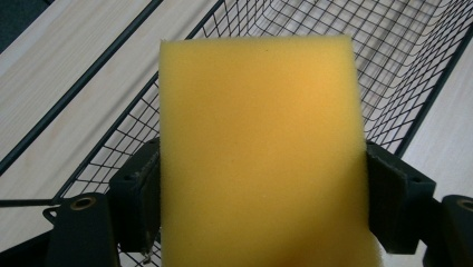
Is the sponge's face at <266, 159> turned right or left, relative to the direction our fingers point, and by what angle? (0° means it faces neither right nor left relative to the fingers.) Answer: right by 2°
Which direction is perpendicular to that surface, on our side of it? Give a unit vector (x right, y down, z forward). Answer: x=0.03, y=-0.07, z=-1.00
